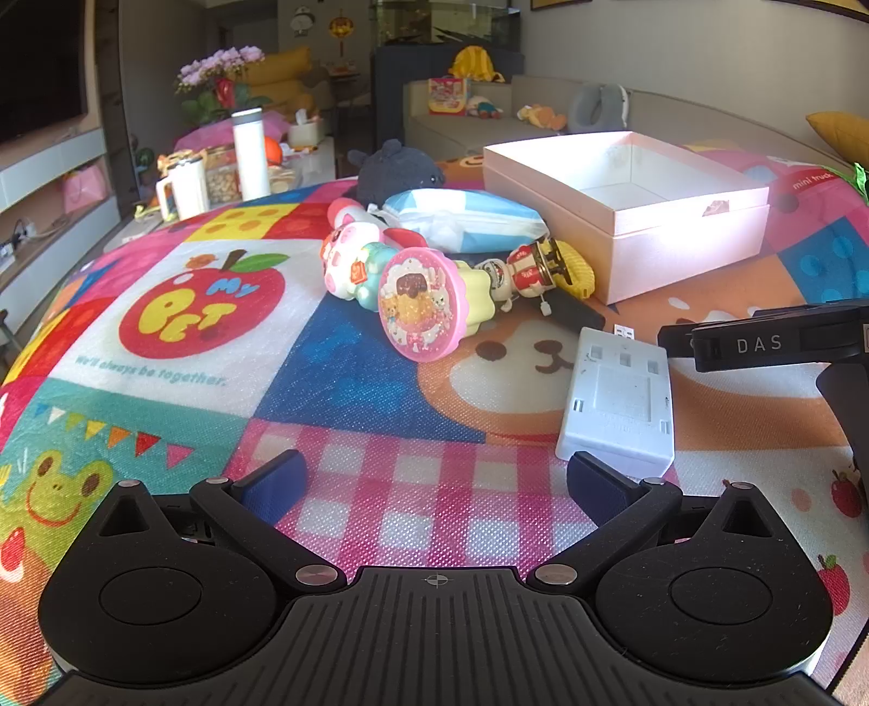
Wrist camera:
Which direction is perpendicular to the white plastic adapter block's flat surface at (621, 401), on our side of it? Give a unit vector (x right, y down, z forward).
x=0.00, y=-0.78, z=-0.63
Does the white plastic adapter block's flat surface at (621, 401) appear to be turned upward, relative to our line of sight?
yes
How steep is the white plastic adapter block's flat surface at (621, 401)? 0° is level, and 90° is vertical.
1°
